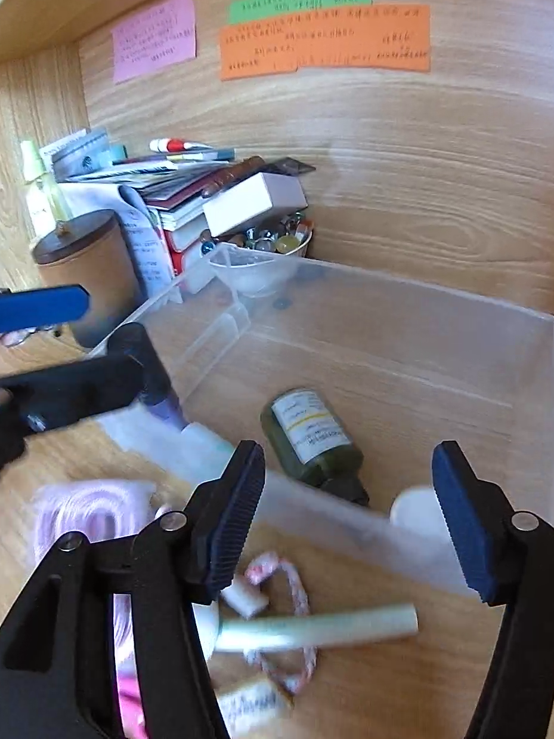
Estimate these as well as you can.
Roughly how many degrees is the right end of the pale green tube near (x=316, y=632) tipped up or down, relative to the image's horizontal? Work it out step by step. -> Ends: right (x=417, y=617); left (x=214, y=634)
Result: 5° up
